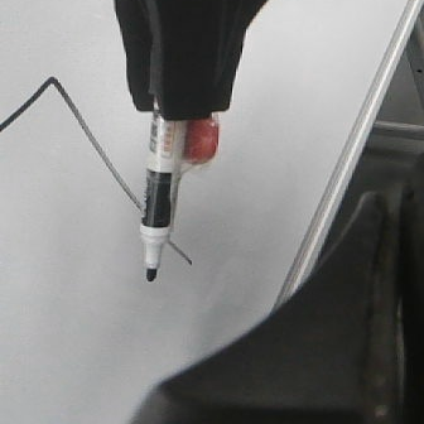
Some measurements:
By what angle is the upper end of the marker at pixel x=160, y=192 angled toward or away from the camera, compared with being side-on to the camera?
toward by 22 degrees

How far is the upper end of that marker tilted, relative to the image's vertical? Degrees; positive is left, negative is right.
-7

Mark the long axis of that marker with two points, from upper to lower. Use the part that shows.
x=171, y=107 and x=149, y=280

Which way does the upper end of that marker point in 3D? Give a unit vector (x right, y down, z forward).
x=0.09, y=-0.92, z=-0.39

